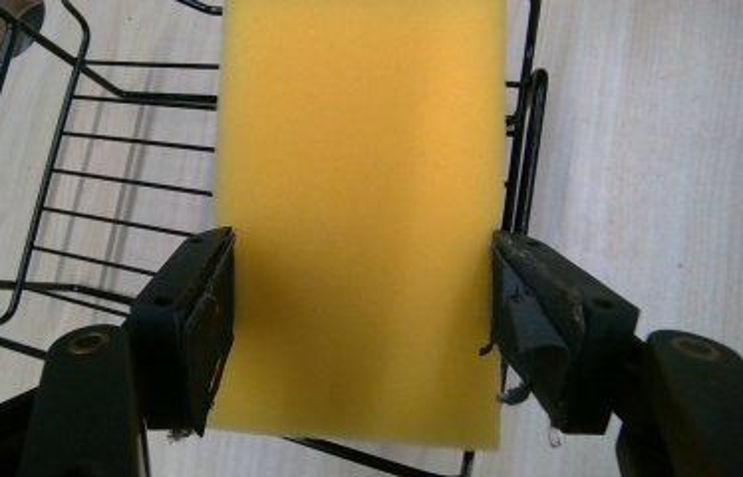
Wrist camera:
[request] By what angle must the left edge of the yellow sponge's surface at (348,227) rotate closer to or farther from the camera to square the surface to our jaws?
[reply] turn it closer to the camera by 5 degrees
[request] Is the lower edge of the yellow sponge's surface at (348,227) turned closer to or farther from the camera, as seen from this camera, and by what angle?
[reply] closer by 5 degrees
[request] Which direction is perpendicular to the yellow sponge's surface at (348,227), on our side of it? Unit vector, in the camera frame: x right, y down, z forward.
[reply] (0.02, -0.07, -1.00)
